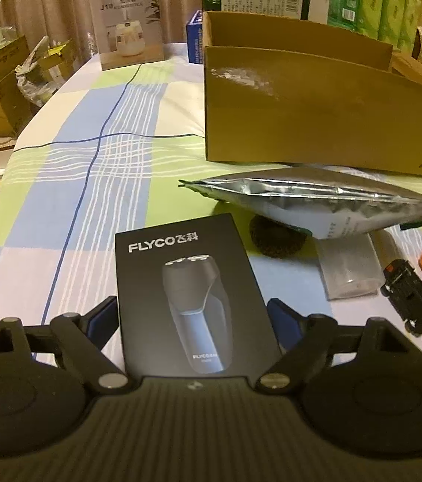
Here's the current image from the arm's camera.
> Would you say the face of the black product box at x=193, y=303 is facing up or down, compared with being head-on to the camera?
Up.
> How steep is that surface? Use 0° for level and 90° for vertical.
2°.
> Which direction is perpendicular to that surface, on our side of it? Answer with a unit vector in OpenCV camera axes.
(-0.01, -0.58, -0.81)
